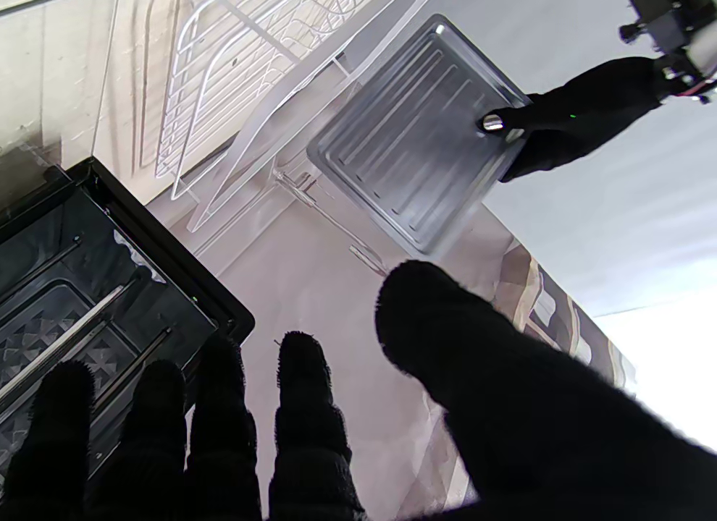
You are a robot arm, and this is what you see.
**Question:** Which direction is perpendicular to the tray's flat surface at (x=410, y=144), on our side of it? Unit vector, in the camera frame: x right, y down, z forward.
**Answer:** (0.41, -0.13, -0.90)

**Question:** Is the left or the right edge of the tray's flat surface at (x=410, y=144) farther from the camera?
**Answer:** Right

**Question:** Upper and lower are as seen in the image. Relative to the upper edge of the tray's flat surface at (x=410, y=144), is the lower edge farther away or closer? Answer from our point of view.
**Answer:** Closer

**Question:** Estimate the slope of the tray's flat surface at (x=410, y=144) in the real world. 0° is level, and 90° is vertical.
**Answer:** 90 degrees

